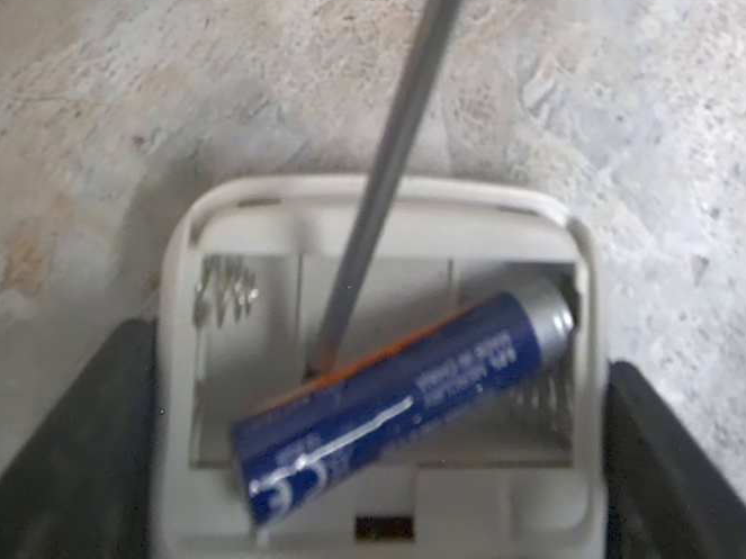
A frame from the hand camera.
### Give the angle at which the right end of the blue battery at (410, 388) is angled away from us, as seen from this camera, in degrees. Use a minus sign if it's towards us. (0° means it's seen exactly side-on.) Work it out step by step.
Ends: right (568, 303); left (240, 479)
Axis, left to right (right, down, forward): (0.91, -0.38, 0.15)
Result: 9

